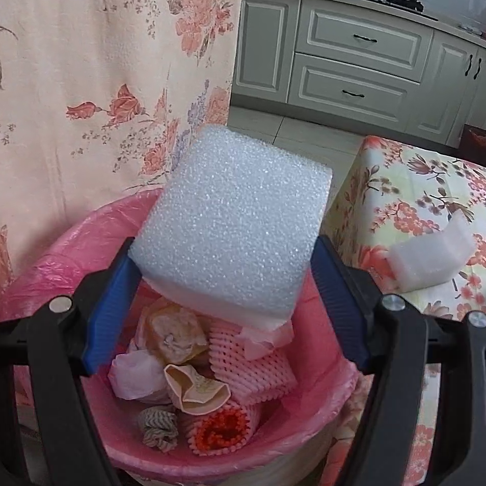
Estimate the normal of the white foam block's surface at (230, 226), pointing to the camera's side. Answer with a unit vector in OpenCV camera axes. [0.14, -0.33, -0.93]
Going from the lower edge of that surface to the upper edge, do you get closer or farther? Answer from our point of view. Farther
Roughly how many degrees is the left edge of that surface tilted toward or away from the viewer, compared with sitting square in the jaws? 4° toward
